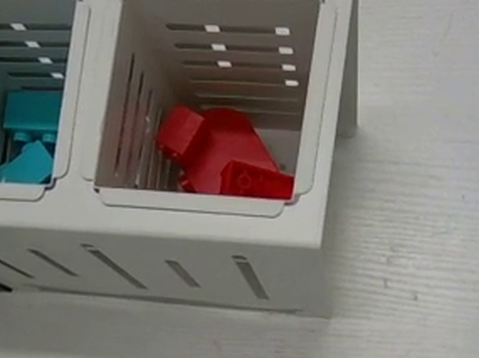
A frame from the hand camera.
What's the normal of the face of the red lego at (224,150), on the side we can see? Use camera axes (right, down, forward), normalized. (-0.13, -0.35, -0.93)
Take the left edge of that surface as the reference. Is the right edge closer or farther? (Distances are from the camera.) closer
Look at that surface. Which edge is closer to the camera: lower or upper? lower
